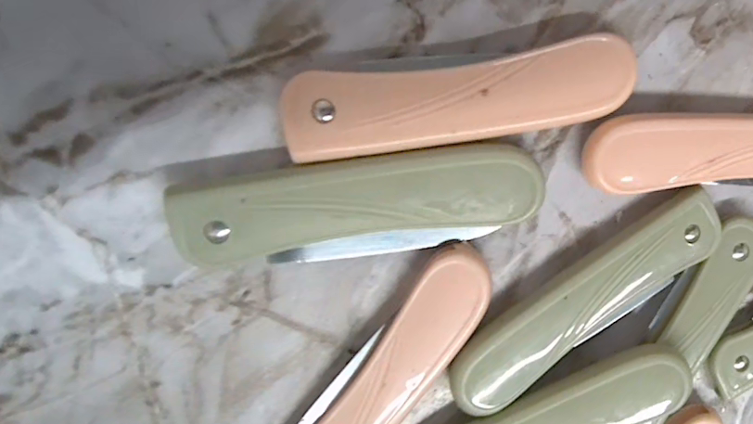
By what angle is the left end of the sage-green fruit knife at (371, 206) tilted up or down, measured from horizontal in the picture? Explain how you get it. Ends: left (168, 233); right (544, 183)
Result: Down by 8°.
